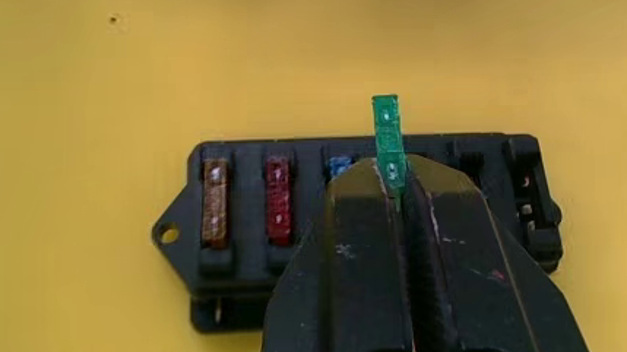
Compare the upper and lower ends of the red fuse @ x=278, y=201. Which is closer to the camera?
Lower
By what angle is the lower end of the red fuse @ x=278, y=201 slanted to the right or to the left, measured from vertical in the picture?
0°
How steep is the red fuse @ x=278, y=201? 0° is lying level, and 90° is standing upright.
4°
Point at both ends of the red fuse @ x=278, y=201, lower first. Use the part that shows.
x=278, y=246 and x=278, y=156
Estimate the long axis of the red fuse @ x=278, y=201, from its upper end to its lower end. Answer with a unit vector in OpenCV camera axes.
x=0.04, y=0.92, z=-0.38
